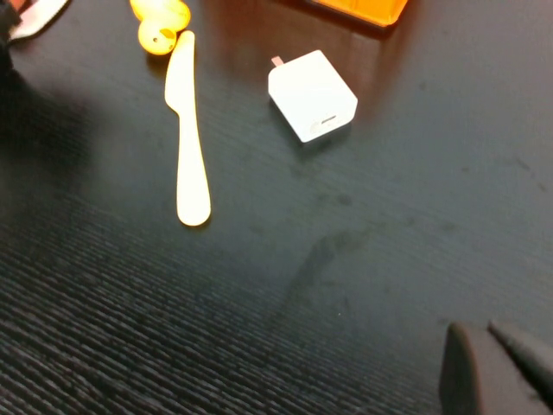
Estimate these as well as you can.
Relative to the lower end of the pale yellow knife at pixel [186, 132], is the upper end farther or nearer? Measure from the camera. farther
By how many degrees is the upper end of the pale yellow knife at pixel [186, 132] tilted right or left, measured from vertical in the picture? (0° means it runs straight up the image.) left by 6 degrees
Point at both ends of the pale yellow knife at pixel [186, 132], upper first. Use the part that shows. [175, 30] and [197, 226]
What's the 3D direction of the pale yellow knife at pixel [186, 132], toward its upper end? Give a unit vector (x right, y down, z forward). x=-0.16, y=-0.87, z=0.46
